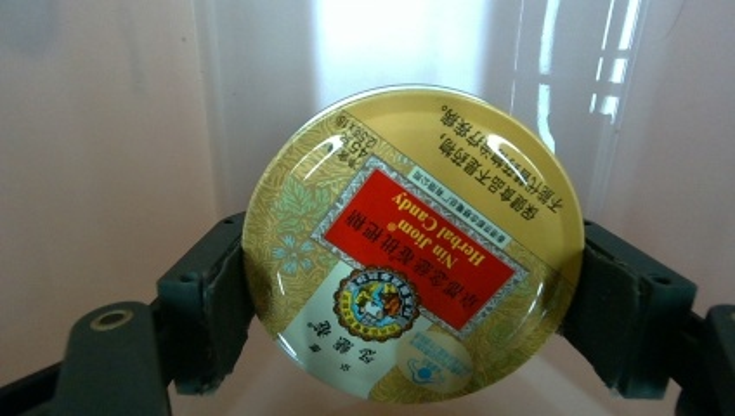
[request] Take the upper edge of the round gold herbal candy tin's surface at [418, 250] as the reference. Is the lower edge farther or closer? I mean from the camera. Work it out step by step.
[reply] Normal (right, down, forward): x=-0.03, y=0.26, z=-0.96
Result: Farther.
